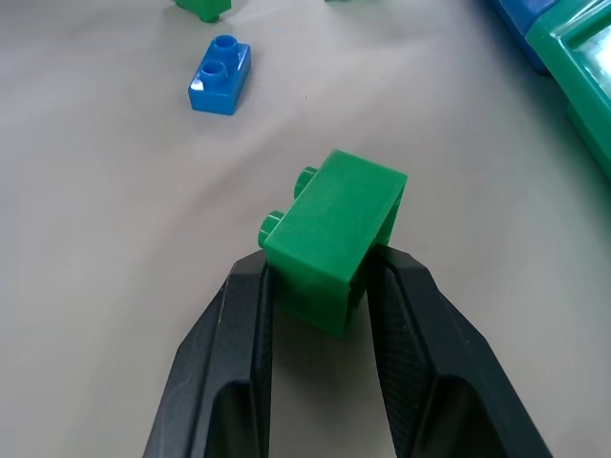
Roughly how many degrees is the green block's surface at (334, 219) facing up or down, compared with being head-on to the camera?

36° up

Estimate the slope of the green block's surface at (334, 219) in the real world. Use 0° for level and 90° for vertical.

5°

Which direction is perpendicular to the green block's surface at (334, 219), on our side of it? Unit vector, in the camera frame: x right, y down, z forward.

x=-0.01, y=-0.57, z=-0.82

